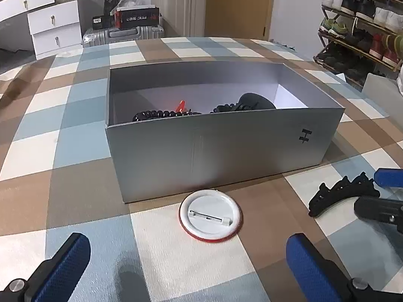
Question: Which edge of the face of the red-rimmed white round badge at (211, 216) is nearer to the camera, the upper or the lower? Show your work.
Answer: Normal (right, down, forward): [0.05, -0.76, -0.65]
Result: lower

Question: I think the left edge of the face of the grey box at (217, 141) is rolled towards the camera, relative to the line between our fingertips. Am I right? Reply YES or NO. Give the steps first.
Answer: Normal (right, down, forward): [0.31, 0.62, -0.71]
Line between the fingertips: [1.00, 0.01, 0.07]
Result: YES

